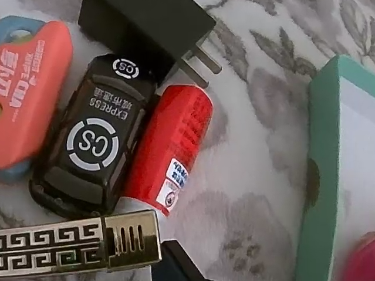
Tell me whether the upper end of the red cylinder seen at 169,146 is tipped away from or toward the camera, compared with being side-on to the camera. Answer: Away from the camera
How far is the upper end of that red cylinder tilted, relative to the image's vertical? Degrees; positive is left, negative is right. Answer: -22
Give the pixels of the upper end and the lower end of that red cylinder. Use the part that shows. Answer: 191,84 and 143,207
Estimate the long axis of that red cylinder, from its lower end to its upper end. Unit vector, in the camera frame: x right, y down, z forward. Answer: [0.32, -0.84, 0.43]
